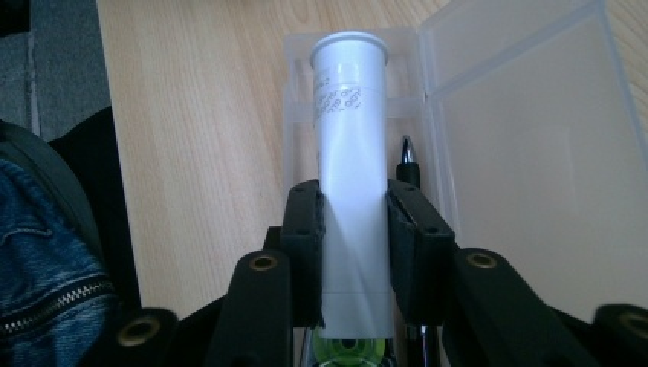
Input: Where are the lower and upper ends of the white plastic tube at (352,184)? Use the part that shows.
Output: (361,338) and (342,32)
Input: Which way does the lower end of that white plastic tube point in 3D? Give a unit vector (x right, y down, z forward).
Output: x=0.05, y=0.98, z=-0.19
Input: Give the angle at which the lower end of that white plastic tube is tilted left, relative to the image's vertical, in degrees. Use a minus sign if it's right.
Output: -4
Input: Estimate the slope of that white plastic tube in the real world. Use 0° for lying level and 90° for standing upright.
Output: 4 degrees.
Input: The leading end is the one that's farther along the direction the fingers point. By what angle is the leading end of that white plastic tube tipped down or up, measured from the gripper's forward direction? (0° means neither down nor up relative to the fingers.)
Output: 61 degrees up.
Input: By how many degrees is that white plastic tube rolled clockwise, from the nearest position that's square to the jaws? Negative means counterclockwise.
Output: -3
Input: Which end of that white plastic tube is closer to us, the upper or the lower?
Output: Lower.
